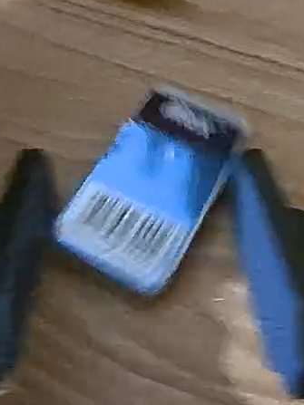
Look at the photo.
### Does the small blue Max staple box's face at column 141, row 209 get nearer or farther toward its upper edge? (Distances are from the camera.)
farther

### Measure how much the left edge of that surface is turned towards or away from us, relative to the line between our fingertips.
0 degrees

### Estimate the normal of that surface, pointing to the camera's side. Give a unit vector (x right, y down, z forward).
x=0.03, y=-0.41, z=-0.91

